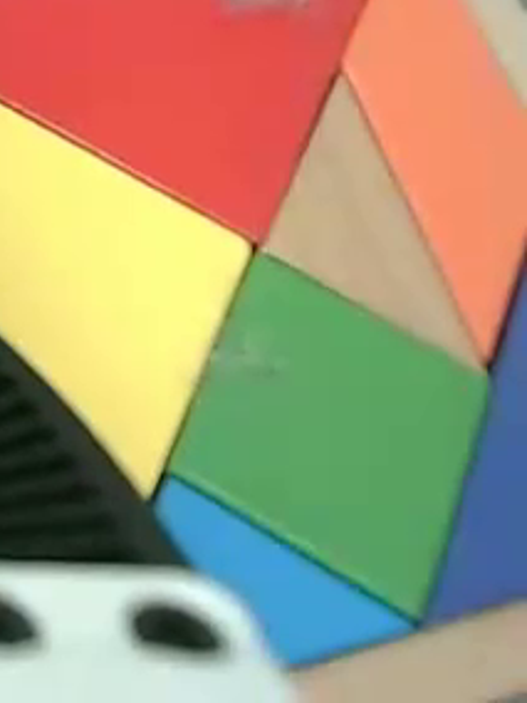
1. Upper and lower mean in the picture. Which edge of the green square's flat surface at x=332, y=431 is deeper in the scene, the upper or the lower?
Upper.
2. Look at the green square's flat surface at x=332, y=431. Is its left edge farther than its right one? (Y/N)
N
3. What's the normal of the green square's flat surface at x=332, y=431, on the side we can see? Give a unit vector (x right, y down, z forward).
x=0.44, y=-0.20, z=-0.88
